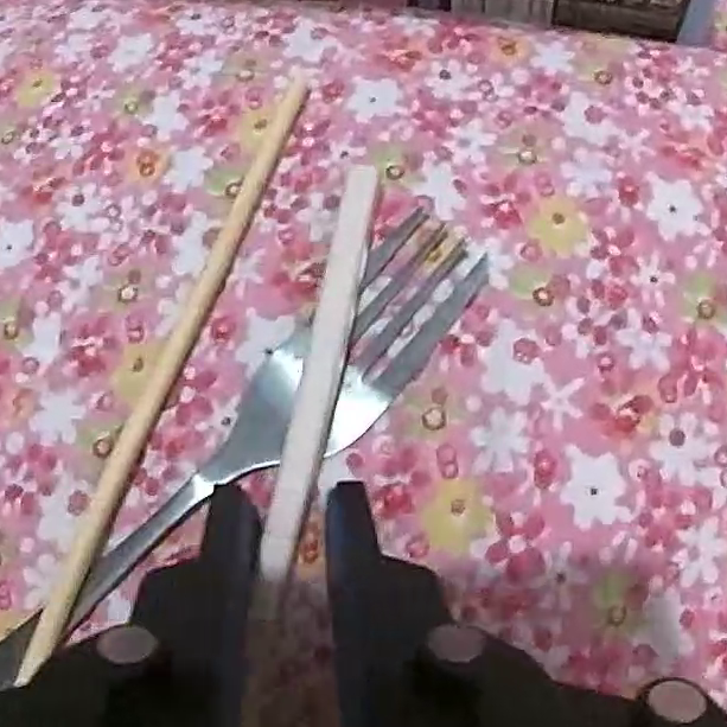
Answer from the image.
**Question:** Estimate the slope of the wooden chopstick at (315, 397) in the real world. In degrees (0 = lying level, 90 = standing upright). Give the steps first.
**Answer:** Ends: lower (260, 626); upper (367, 166)
Axis, upper to lower (right, down, forward): (-0.20, 0.94, -0.26)
Up: (-0.08, -0.35, -0.93)
Result: 4°.

